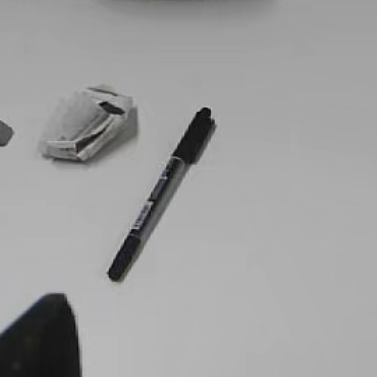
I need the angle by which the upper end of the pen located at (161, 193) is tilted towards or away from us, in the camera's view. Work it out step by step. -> Ends: upper (210, 110); lower (111, 279)
Axis, lower to upper (right, down, forward): x=0.41, y=-0.74, z=0.54
Result: away by 32 degrees
